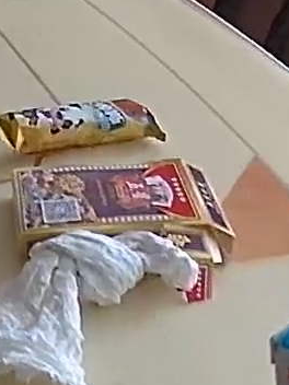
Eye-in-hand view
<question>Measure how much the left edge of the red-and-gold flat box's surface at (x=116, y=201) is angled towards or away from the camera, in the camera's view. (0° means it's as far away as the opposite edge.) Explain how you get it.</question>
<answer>Normal (right, down, forward): (0.08, -0.82, -0.57)
Result: towards by 5°</answer>
